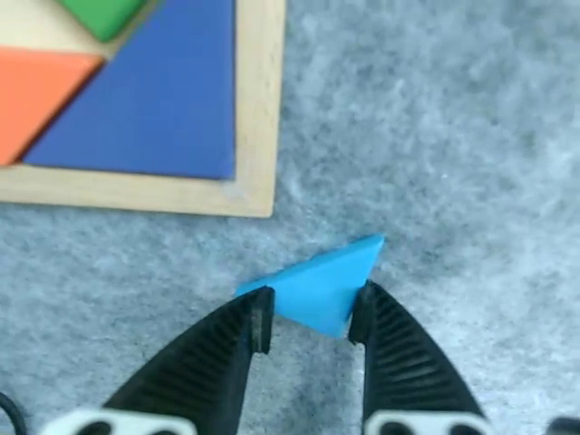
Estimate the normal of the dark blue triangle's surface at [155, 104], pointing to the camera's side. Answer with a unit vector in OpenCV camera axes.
(-0.01, 0.50, -0.87)
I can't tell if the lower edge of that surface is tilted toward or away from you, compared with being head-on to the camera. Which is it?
away
